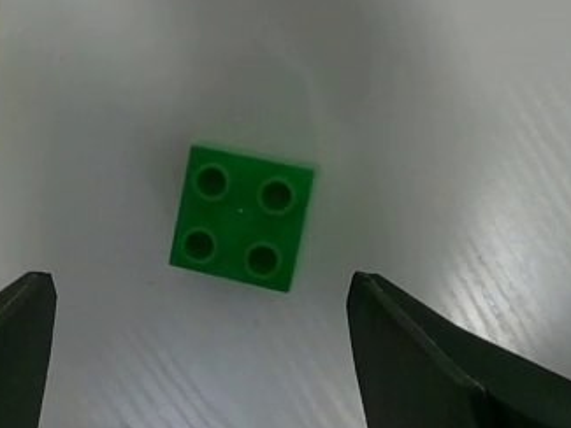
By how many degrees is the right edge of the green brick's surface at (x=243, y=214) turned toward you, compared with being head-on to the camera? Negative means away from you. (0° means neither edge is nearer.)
7

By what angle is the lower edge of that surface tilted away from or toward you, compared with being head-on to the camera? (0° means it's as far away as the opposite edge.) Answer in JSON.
{"direction": "away", "degrees": 6}

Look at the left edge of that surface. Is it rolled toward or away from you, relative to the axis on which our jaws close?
away

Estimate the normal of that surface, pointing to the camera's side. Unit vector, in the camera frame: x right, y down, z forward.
[-0.07, 0.10, -0.99]

